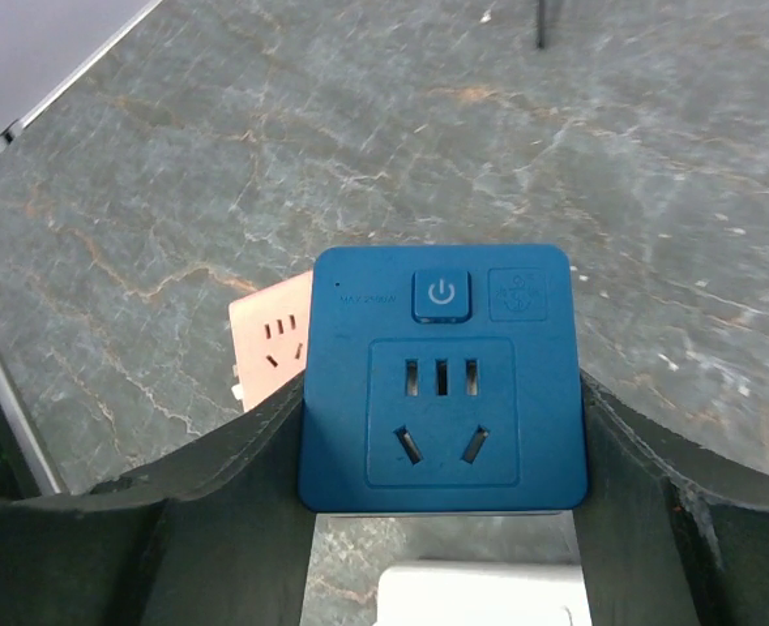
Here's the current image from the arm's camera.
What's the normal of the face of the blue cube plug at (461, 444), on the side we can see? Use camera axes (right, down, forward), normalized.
[-0.11, -0.33, -0.94]

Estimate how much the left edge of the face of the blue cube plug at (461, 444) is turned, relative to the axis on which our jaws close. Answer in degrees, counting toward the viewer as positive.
0

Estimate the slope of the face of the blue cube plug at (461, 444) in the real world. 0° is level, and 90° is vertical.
14 deg.

